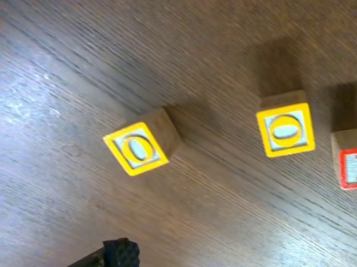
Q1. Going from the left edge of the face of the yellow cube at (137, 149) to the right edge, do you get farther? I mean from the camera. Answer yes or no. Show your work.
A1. Normal (right, down, forward): (-0.28, 0.36, -0.89)
Result: No

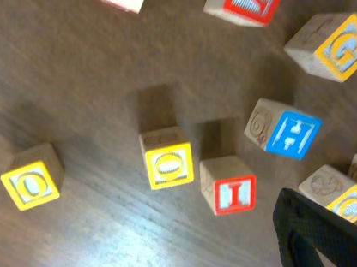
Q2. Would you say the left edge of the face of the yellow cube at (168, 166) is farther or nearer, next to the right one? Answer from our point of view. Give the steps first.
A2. Normal (right, down, forward): (0.21, 0.38, -0.90)
Result: Nearer

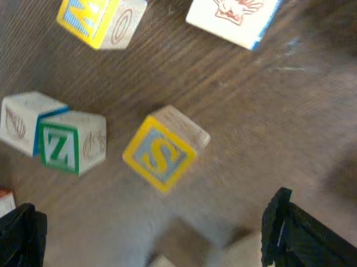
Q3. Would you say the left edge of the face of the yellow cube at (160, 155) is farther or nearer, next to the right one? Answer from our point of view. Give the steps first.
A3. Normal (right, down, forward): (-0.32, 0.22, -0.92)
Result: Farther

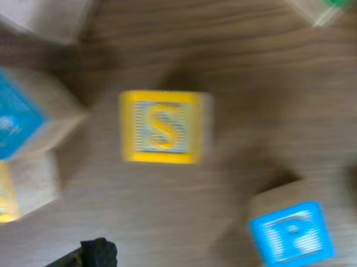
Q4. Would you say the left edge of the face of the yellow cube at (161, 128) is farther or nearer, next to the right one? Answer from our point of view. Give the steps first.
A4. Normal (right, down, forward): (-0.28, 0.12, -0.95)
Result: Farther

